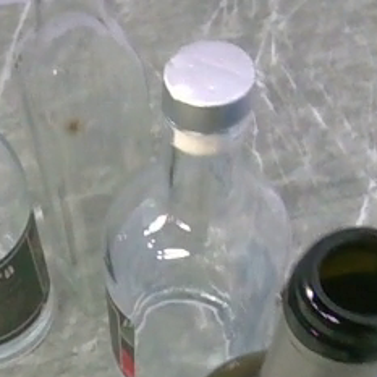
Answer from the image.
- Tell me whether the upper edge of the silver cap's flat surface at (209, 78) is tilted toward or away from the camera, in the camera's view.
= Away.
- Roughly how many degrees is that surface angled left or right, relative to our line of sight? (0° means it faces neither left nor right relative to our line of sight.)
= 6° right.
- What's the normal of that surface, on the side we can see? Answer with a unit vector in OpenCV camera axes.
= (0.06, -0.61, -0.79)
